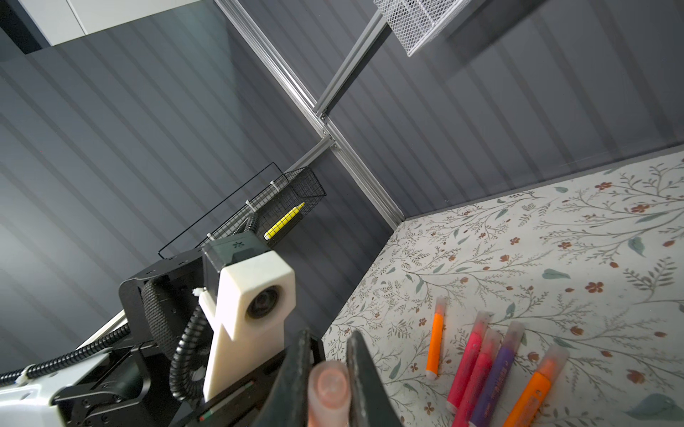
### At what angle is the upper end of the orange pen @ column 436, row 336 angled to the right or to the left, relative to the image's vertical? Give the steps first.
Ends: upper column 441, row 296; lower column 430, row 380
Result: To the right by 7°

